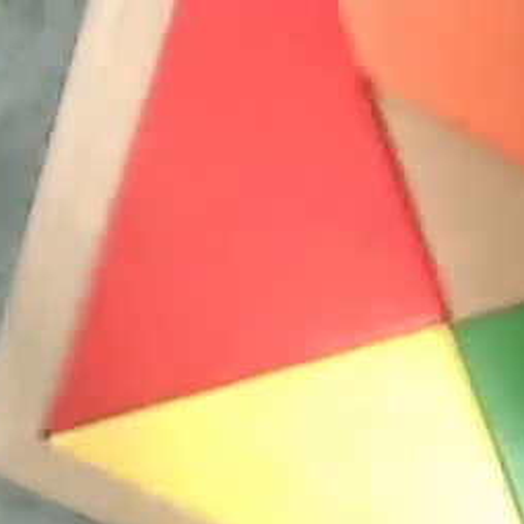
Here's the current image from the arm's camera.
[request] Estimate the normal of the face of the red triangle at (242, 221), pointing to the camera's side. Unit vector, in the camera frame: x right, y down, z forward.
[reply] (-0.38, 0.20, -0.90)
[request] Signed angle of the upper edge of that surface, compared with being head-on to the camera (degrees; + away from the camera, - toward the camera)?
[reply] -10
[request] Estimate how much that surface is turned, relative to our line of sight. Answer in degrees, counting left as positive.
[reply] 23
